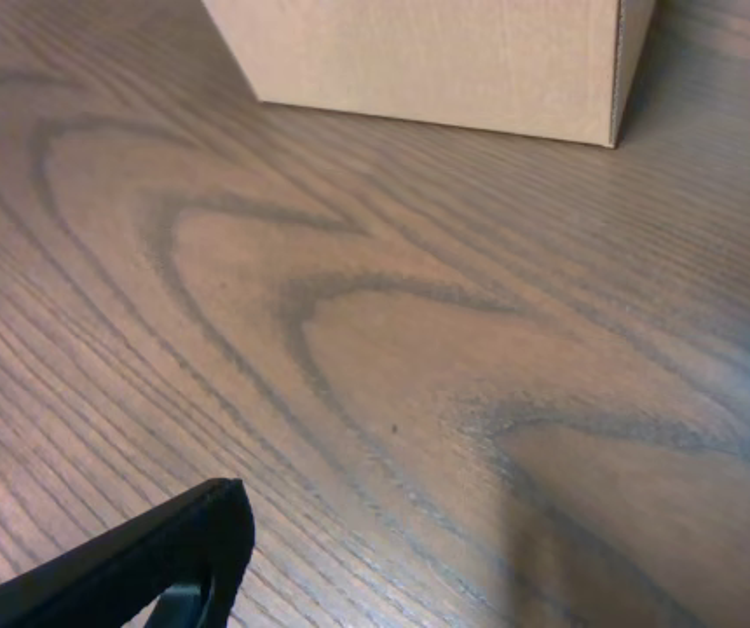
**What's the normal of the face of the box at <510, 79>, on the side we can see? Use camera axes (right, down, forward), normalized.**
(-0.35, 0.86, -0.37)

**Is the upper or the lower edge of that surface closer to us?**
Upper.

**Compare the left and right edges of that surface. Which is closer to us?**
Right.

